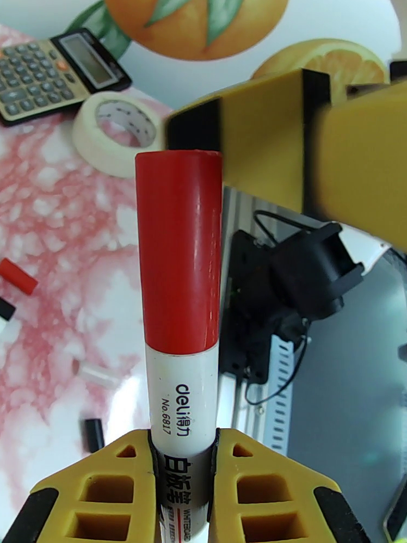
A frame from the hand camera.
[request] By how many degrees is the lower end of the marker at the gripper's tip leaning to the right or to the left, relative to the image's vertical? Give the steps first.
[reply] Ends: lower (x=186, y=542); upper (x=178, y=150)
Result: 1° right.
